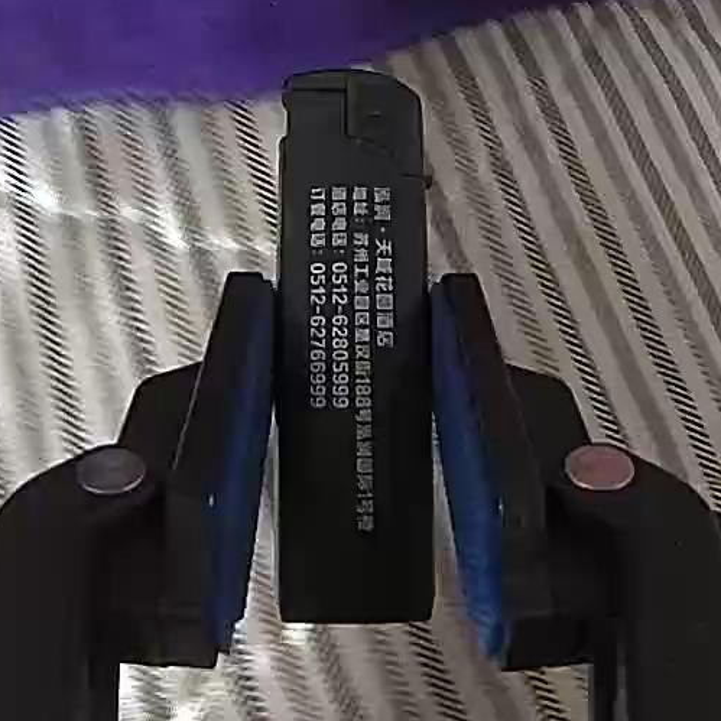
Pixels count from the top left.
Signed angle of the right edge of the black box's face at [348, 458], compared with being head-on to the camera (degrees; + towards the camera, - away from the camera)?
0
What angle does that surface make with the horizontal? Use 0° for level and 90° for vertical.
7 deg
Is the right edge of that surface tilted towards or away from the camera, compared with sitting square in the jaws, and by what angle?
1 deg towards
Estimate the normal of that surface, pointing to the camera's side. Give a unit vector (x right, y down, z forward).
[0.00, -0.16, -0.99]
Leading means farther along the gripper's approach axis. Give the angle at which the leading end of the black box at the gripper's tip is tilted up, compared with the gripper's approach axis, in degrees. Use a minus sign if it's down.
45
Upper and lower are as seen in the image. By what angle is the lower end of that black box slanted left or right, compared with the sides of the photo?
0 deg
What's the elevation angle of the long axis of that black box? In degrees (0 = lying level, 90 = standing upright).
1 deg
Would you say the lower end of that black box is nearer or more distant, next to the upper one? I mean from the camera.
Nearer
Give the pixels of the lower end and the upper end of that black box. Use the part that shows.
[348, 622] and [352, 71]
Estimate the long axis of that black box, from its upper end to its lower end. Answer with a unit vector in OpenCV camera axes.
[0.00, 0.98, -0.19]
